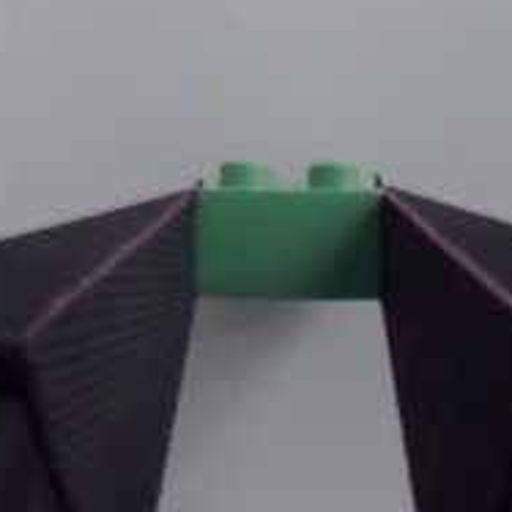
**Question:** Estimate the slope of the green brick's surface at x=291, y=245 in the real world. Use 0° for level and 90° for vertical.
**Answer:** 7 degrees

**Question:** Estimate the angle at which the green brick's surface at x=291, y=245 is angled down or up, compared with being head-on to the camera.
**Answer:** down by 15 degrees

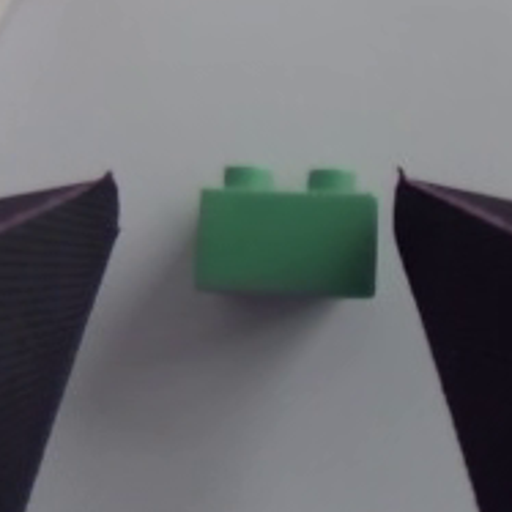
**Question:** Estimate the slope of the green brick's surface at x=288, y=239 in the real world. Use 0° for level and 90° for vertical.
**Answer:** 1 degree

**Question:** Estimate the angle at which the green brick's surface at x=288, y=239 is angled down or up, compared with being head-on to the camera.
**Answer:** down by 2 degrees

